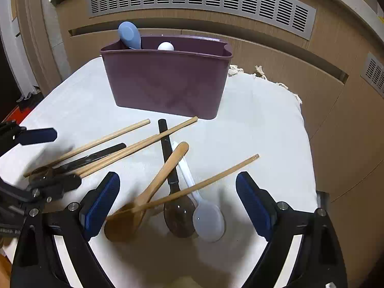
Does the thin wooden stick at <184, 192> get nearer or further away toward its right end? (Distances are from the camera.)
Further away
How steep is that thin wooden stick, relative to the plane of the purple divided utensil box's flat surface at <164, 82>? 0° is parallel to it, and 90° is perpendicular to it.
37°
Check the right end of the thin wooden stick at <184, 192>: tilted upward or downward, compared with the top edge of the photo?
Up
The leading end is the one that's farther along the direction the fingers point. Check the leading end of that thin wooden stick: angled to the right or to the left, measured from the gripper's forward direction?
Right
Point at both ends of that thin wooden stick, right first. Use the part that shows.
<258, 155> and <105, 218>
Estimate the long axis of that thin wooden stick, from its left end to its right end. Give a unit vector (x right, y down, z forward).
x=0.88, y=-0.30, z=0.37
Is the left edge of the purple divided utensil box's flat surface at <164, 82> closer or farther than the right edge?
Farther
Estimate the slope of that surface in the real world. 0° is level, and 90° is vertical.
89°
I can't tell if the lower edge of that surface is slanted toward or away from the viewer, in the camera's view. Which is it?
Away
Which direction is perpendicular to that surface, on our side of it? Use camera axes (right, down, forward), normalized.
x=-0.16, y=0.78, z=-0.60
